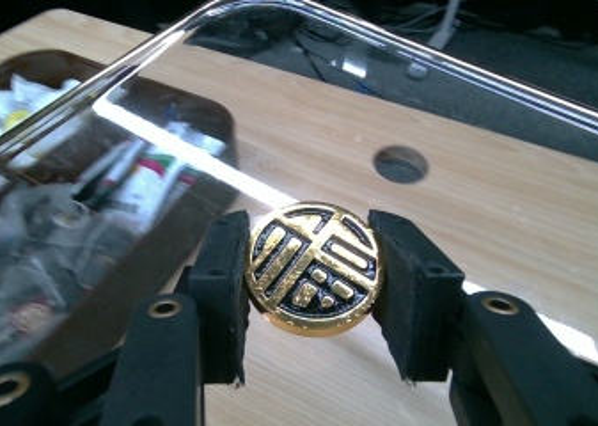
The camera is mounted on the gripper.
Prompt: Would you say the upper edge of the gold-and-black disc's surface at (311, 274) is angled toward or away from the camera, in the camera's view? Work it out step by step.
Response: Normal (right, down, forward): (0.00, -0.51, -0.86)
Result: Away from the camera.

